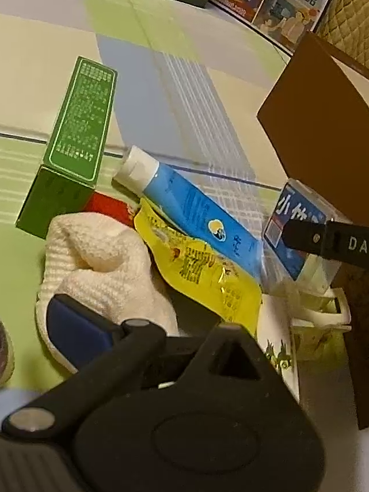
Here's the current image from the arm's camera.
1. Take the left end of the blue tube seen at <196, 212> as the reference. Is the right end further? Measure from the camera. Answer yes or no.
yes
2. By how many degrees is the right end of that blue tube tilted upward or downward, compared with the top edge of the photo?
down by 37 deg
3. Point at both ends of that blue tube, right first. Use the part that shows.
<267, 268> and <122, 160>
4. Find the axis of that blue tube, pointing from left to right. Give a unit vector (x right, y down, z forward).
x=0.73, y=0.48, z=0.49
